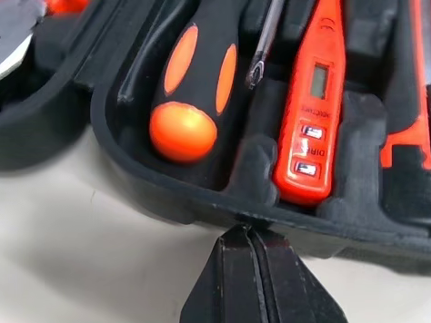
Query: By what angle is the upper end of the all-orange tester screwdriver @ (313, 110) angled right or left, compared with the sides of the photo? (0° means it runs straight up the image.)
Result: Right by 8 degrees.
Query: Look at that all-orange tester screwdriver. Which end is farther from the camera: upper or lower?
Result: Upper.
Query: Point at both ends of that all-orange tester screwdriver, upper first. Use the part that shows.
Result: (329, 0) and (299, 205)
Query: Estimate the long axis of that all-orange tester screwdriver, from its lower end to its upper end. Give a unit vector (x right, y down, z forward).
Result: (0.23, -0.82, 0.53)
